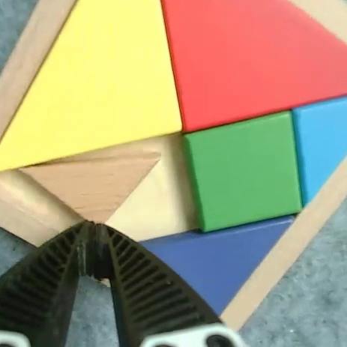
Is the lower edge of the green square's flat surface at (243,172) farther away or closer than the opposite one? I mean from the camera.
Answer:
farther away
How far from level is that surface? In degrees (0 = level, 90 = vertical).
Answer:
1 deg
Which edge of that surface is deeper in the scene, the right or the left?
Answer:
right
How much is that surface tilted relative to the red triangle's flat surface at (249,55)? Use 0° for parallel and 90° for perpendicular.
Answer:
1 deg
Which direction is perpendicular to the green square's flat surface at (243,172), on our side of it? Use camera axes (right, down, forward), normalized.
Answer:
x=0.15, y=0.25, z=-0.95
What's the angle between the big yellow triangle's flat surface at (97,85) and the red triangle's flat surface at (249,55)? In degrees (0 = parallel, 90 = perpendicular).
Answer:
2 deg
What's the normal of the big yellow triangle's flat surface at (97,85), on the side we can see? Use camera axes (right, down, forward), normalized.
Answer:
x=0.14, y=0.26, z=-0.95
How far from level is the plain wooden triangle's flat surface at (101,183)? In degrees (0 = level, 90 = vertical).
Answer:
4 deg
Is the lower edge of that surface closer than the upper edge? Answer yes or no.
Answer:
no
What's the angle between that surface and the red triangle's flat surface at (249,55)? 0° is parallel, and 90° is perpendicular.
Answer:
4 deg
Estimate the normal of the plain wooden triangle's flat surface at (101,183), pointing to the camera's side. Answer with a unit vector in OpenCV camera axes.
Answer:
x=0.20, y=0.19, z=-0.96
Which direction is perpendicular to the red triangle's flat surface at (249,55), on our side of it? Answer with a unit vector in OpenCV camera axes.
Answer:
x=0.17, y=0.24, z=-0.96
